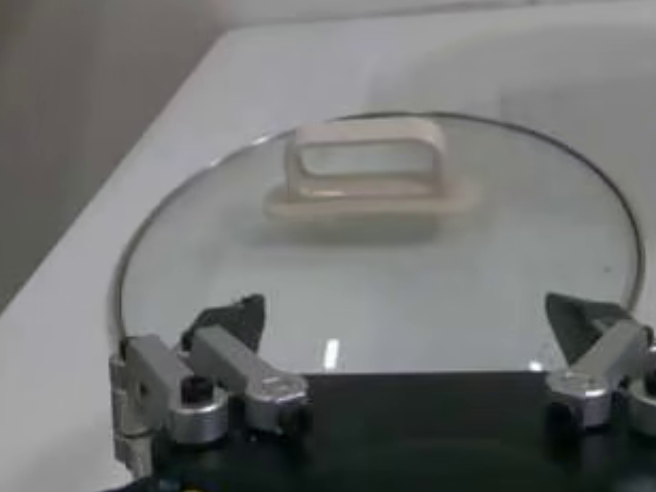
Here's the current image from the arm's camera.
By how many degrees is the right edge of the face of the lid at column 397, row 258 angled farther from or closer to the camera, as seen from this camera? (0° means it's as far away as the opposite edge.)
8° closer to the camera
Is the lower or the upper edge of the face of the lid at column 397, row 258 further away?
the upper edge
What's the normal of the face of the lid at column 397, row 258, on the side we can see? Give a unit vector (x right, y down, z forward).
x=-0.14, y=-0.77, z=-0.62
